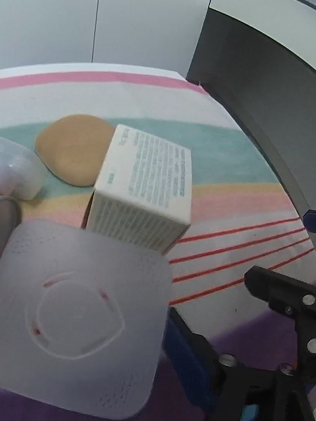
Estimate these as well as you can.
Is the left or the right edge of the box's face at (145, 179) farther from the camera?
The right edge.
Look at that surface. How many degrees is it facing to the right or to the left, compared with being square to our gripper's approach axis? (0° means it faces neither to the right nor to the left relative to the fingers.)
To the right by 3°.
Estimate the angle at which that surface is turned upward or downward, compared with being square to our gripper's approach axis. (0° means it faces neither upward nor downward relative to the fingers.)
Upward by 40°.
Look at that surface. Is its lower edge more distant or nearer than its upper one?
Nearer.
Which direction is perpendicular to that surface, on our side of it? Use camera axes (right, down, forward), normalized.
[0.37, -0.53, -0.76]
